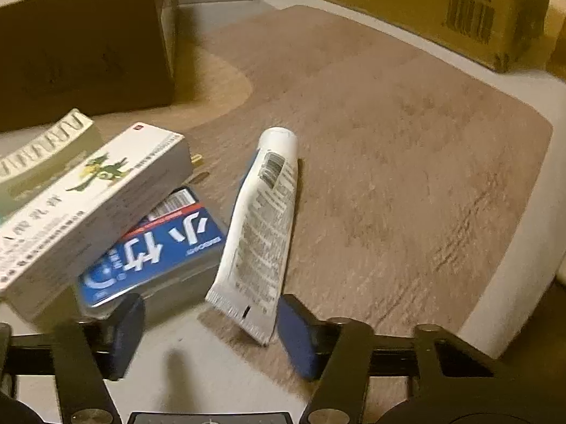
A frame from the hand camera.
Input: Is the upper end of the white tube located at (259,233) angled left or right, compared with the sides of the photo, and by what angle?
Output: 12 degrees right.
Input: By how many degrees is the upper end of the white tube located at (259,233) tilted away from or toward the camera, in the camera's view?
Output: 40 degrees away from the camera.
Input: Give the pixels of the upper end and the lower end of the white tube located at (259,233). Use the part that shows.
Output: (279,127) and (235,339)
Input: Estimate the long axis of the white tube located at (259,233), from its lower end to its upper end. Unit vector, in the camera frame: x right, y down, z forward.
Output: (0.12, -0.75, 0.65)
